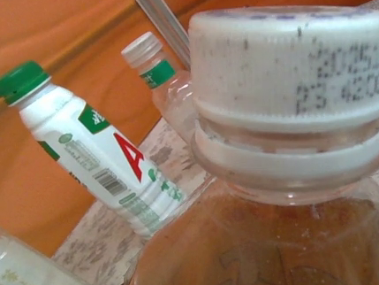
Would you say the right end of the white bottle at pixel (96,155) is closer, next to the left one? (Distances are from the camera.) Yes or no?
no
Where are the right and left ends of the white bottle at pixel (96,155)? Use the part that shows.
(170,223) and (7,73)
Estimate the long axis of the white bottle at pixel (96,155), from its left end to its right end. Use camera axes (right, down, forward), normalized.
[0.63, 0.72, 0.29]
